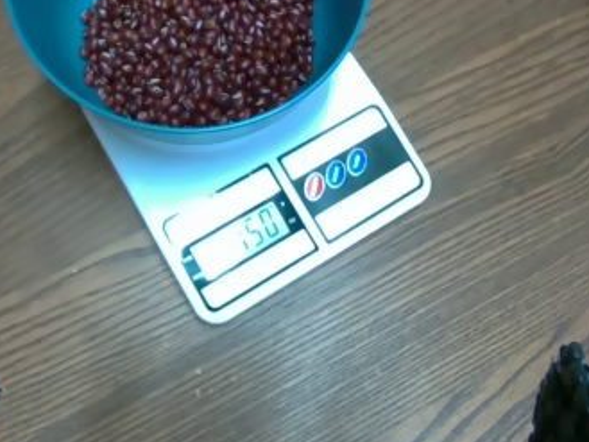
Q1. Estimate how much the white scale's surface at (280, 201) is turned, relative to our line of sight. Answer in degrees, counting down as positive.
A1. -9

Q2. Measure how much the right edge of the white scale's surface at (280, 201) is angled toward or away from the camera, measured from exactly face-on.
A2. 7 degrees away

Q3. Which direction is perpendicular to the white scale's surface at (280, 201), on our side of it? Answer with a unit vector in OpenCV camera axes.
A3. x=0.14, y=-0.11, z=-0.98

